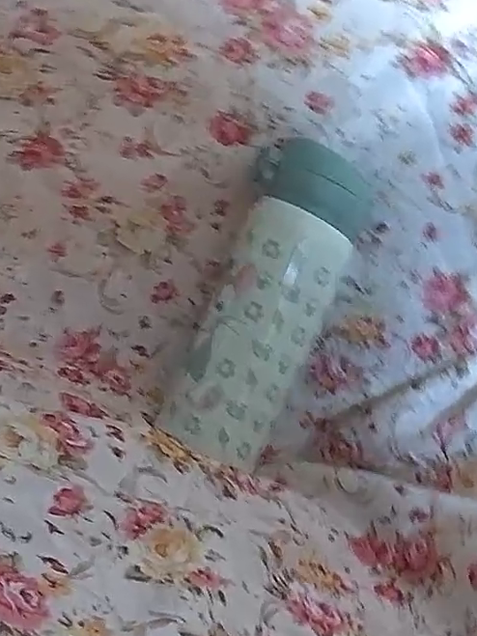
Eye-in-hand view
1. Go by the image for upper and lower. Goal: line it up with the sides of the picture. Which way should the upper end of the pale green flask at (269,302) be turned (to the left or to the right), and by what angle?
turn it 23 deg to the left
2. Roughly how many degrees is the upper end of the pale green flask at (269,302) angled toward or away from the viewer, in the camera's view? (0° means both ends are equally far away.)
5 deg away from the viewer
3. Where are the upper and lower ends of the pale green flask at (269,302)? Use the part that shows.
(327,148) and (200,453)
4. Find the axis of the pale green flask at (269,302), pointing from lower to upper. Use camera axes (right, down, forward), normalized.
(0.42, -0.90, 0.04)
